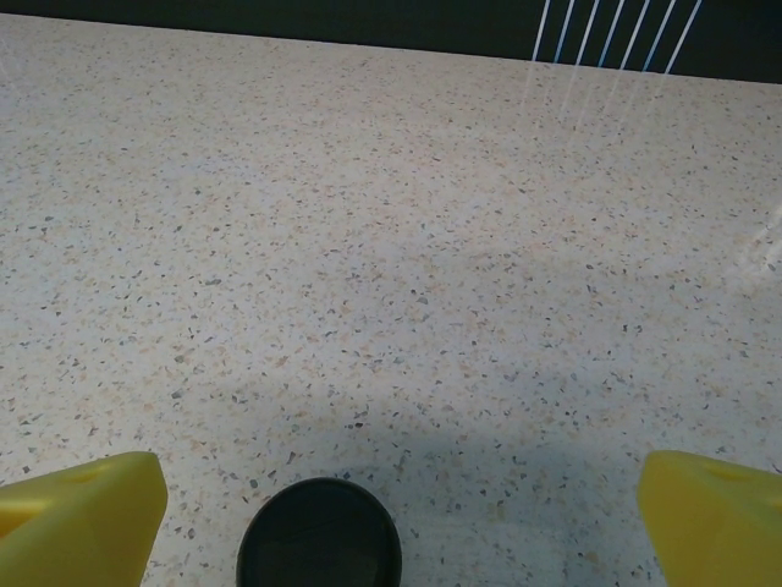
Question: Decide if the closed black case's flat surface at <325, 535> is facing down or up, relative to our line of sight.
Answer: up

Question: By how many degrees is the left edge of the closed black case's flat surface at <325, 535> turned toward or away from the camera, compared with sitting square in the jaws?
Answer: away by 1 deg

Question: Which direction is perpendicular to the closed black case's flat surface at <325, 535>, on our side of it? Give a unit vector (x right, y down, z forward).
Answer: x=-0.03, y=-0.67, z=-0.74

